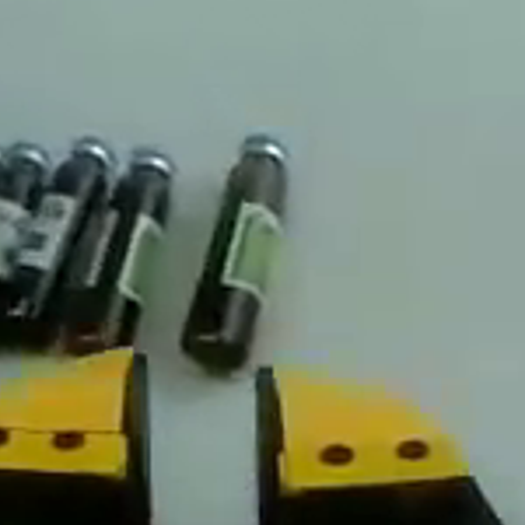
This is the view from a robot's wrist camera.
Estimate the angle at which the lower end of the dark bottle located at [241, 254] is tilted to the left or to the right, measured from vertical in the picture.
left by 15 degrees
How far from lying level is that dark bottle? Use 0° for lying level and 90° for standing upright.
0 degrees
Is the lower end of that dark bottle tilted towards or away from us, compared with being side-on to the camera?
towards
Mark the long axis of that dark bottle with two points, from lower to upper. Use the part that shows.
[209, 368] and [273, 138]
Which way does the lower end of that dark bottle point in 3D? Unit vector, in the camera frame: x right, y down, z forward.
(-0.22, 0.88, -0.43)
